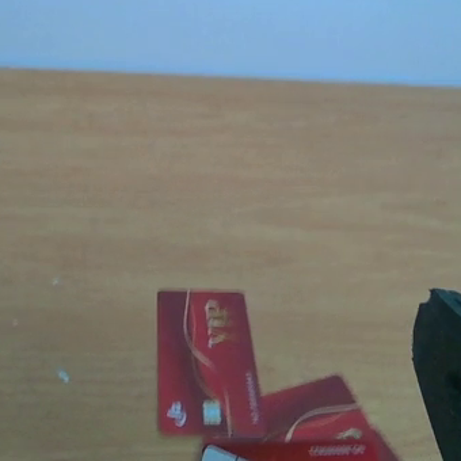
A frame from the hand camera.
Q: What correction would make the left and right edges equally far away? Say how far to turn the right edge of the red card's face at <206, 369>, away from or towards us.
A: turn it towards us by 8 deg
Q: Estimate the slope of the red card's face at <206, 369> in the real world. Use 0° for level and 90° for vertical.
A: 0 deg
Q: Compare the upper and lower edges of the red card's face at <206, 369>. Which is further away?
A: the upper edge
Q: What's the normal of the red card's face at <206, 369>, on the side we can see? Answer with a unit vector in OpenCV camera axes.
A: [0.15, -0.67, -0.73]
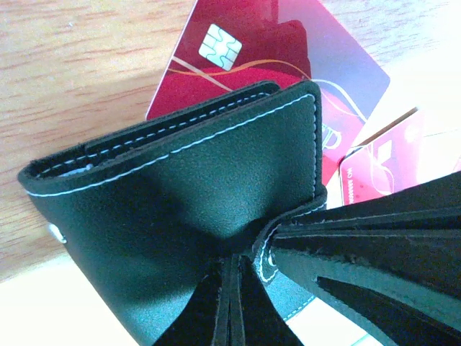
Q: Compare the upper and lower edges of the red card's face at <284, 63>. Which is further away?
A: the lower edge
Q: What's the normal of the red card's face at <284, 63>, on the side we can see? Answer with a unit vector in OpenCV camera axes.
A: [0.47, 0.45, -0.76]
